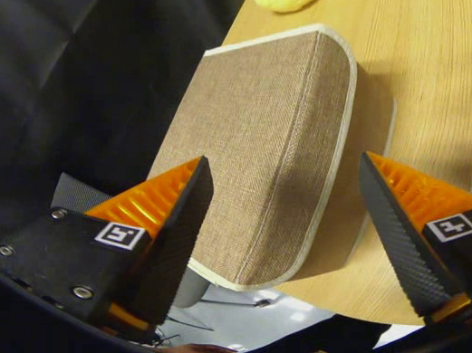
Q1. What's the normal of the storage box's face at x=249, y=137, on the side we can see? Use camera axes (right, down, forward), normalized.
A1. x=-0.72, y=-0.17, z=-0.67

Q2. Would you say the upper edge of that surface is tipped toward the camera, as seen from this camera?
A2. no

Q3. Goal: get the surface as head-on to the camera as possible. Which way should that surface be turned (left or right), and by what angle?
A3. turn it right by 46°

